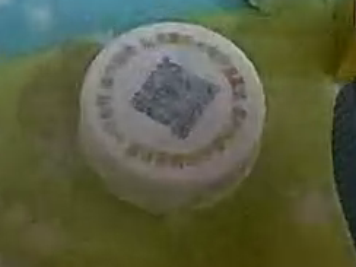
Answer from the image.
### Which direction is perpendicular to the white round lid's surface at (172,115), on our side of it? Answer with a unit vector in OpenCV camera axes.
(0.07, -0.38, -0.92)

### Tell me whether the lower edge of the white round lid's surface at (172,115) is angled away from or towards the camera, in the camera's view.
towards

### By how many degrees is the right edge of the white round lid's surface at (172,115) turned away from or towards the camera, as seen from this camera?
4 degrees away

